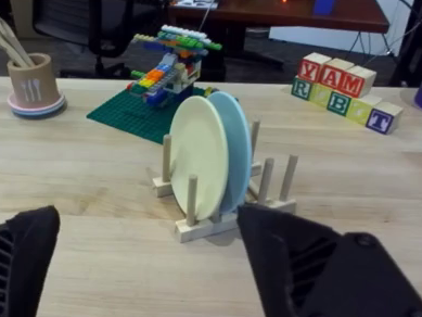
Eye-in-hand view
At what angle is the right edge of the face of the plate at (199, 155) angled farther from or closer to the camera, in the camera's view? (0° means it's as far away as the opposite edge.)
Closer by 63 degrees
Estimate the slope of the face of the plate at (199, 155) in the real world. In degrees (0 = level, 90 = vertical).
81 degrees
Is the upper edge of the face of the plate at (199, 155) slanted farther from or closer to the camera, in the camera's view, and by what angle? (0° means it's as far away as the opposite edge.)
Closer by 5 degrees
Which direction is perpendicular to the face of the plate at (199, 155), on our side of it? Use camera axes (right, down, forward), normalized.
(-0.88, 0.04, -0.48)
